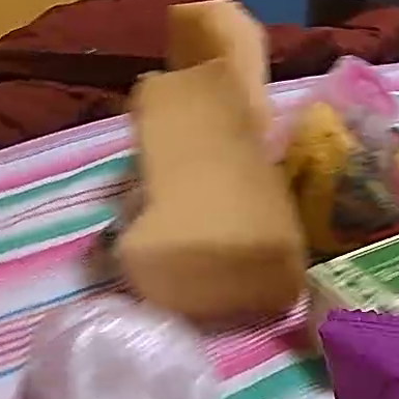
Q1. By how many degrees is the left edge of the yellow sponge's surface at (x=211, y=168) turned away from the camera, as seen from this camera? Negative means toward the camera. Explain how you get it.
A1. Normal (right, down, forward): [0.06, -0.51, -0.86]
Result: -6

